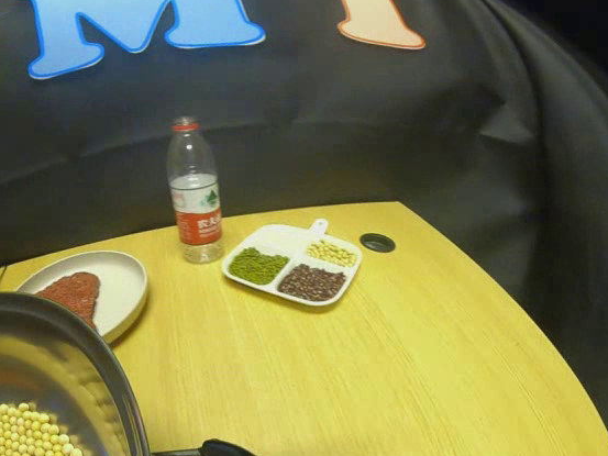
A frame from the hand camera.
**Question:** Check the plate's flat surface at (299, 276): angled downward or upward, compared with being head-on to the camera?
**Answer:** Up

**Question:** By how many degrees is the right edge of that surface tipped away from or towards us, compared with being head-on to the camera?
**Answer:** 4 degrees away

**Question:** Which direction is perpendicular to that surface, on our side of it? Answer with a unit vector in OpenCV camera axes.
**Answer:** [0.04, -0.85, -0.52]

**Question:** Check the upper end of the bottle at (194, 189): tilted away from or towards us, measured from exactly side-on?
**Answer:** Towards

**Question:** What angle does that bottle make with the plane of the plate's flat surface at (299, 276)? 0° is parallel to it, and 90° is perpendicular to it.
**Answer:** 77 degrees

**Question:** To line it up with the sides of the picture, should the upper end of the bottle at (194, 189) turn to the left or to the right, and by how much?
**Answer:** Turn it 9 degrees right

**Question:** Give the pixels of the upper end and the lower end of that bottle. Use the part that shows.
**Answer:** (182, 116) and (205, 262)

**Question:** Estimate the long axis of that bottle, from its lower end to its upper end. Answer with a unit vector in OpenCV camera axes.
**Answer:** [0.02, -0.95, -0.32]

